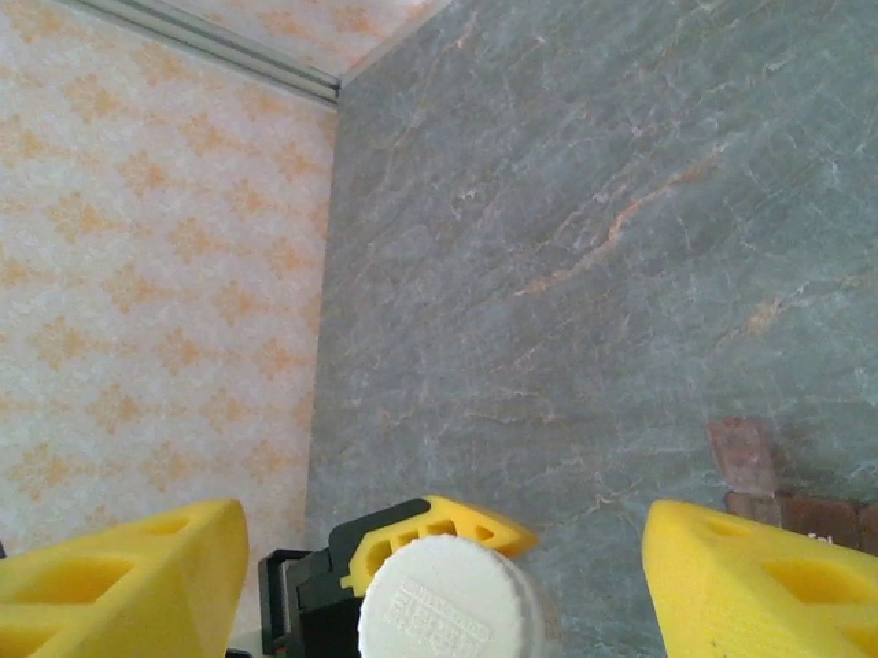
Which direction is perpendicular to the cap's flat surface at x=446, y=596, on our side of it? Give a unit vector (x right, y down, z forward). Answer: (-0.32, -0.54, -0.78)
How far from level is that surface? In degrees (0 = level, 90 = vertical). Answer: 39°
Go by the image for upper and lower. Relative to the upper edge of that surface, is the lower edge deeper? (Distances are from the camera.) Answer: no
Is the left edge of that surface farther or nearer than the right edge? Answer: farther
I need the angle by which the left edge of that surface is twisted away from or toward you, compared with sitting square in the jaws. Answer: 18° away from me
